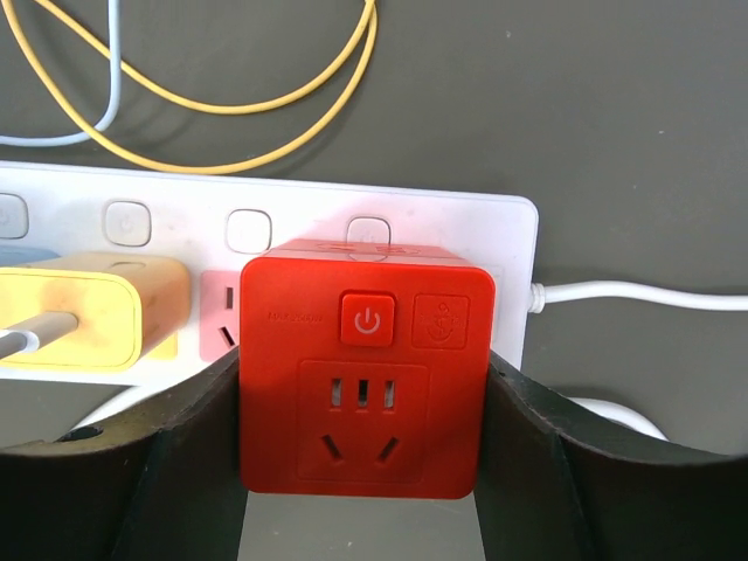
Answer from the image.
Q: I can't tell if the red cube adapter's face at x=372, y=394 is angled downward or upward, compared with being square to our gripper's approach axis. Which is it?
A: Upward
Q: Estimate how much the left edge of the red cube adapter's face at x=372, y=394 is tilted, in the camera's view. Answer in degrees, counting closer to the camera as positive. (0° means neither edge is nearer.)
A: 2
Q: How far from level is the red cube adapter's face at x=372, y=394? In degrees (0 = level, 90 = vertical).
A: 3°
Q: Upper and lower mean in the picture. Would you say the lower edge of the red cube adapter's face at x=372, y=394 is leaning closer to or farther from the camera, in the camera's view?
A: Farther from the camera
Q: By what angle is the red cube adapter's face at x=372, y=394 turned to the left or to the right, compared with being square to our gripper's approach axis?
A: To the right by 1°
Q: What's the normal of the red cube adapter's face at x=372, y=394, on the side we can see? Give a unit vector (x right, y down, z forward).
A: x=0.03, y=0.11, z=-0.99
